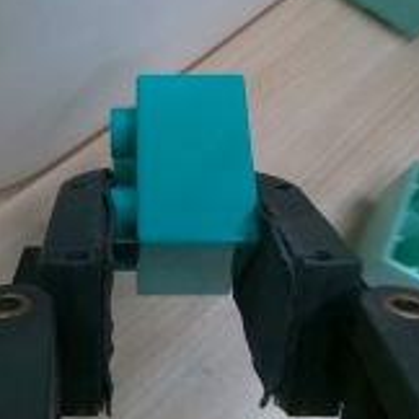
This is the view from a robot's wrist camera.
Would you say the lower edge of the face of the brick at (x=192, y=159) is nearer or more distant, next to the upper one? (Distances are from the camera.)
nearer
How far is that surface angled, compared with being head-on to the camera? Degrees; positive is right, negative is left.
11
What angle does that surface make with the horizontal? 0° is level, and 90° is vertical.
9°
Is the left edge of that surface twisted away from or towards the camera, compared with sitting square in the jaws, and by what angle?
5° towards the camera
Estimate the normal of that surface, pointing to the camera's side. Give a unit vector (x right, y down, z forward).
x=0.22, y=-0.26, z=-0.94
